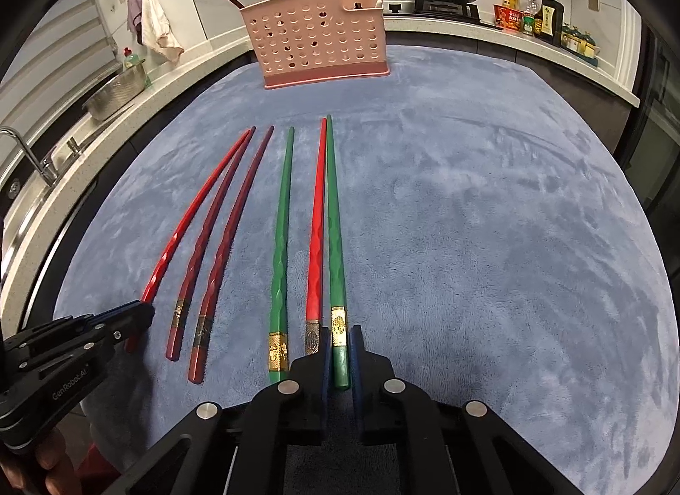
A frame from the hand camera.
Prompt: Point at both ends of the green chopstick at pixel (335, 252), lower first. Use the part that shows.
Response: (342, 389) and (329, 115)

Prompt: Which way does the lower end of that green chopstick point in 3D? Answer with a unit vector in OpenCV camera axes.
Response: [0.05, 0.81, -0.58]

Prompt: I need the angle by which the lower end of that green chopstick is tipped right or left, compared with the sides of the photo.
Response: 3° right

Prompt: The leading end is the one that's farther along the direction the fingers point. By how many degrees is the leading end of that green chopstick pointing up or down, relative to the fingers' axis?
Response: 45° up

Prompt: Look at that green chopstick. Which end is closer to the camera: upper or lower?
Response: the lower end

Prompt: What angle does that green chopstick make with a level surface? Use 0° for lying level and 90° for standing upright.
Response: 1°

